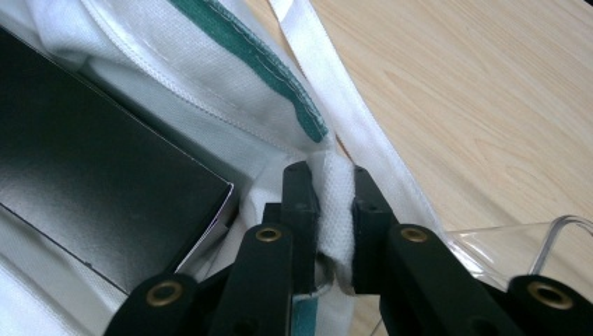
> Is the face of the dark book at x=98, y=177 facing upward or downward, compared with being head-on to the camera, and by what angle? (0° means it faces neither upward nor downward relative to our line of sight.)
upward by 15°
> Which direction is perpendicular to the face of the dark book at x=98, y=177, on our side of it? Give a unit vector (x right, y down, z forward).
(0.12, -0.26, -0.96)
